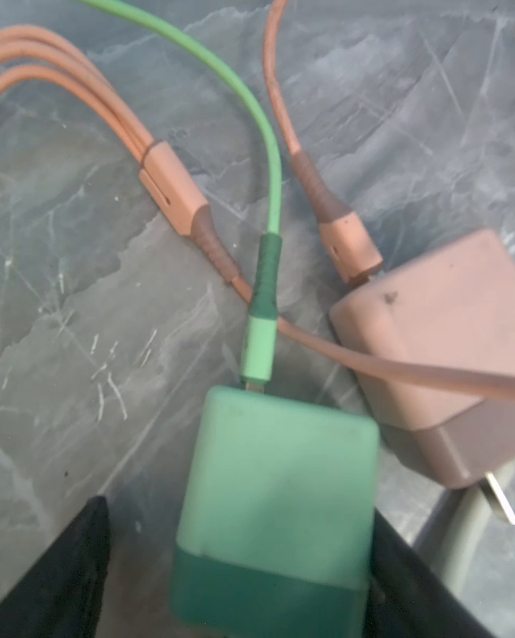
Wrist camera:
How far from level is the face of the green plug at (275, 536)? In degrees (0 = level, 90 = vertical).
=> 3°
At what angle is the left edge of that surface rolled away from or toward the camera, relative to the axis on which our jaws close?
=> 2° away
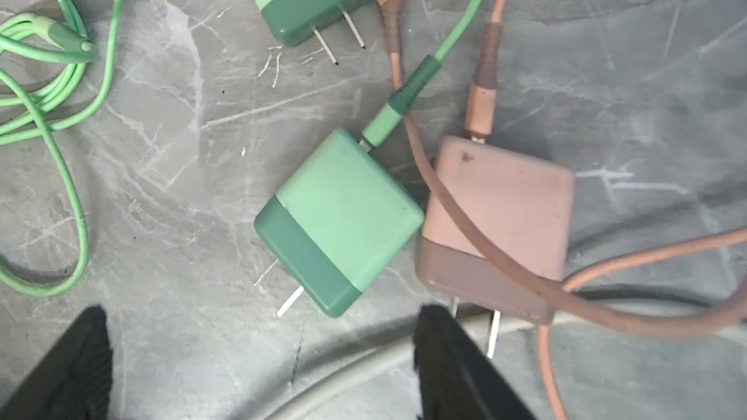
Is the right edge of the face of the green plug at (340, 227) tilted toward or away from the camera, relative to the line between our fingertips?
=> toward
